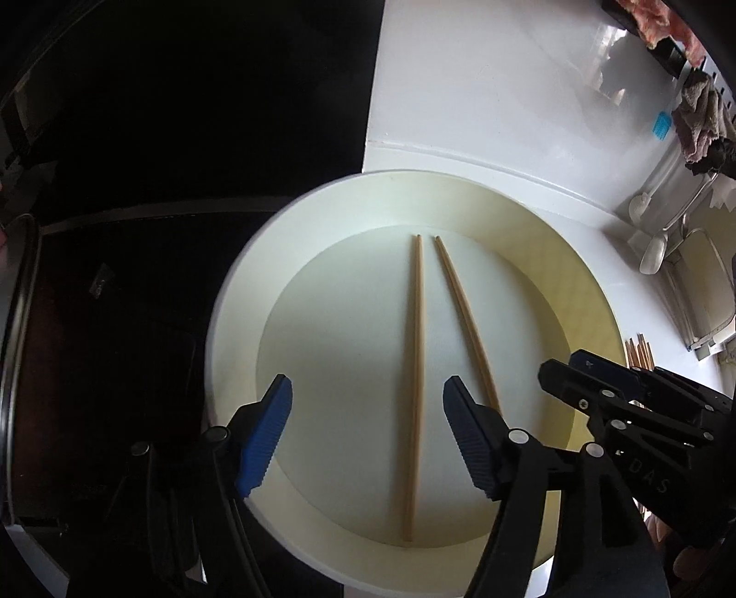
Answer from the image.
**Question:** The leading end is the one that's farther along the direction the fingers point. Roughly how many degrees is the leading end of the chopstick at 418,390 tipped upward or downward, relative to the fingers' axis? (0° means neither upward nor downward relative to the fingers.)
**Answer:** 47 degrees up

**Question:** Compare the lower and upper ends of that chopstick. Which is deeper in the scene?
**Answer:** upper

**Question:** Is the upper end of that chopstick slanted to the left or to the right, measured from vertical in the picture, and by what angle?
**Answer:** 2 degrees right

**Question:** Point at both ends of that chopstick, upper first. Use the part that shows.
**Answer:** 418,235 and 406,542

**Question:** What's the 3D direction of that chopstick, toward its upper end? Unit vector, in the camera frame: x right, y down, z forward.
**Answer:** x=0.09, y=-0.86, z=0.50

